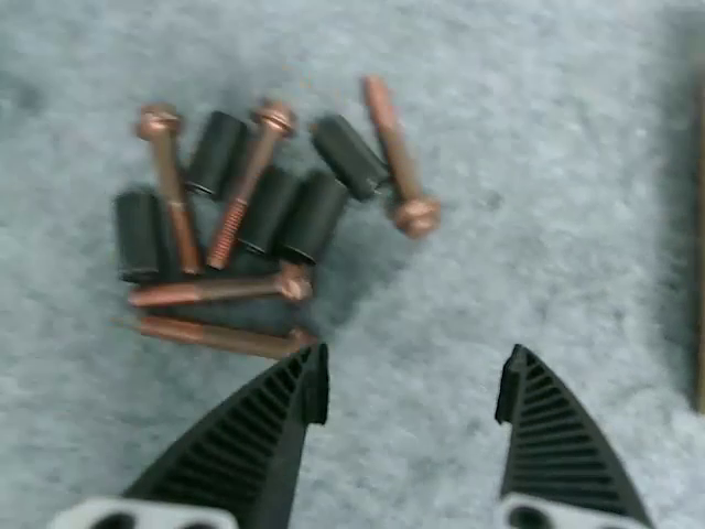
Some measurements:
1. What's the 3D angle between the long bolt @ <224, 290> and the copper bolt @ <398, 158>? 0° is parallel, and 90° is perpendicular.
78 deg
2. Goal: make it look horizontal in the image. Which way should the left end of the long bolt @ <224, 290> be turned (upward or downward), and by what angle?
Turn it 5 deg upward
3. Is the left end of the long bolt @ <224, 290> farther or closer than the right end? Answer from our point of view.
Farther
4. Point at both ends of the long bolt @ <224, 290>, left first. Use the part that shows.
<128, 299> and <311, 282>
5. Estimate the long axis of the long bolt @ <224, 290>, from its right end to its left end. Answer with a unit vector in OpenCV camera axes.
[-0.99, 0.09, 0.12]
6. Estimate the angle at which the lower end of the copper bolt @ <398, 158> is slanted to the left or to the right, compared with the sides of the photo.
19 deg to the right
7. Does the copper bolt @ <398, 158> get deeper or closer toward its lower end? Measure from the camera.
Closer
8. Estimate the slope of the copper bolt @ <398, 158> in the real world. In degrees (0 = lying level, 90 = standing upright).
6 deg
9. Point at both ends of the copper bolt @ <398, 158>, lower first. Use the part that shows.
<425, 235> and <370, 75>
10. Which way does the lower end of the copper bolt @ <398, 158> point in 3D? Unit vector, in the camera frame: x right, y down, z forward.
[0.25, 0.90, -0.35]
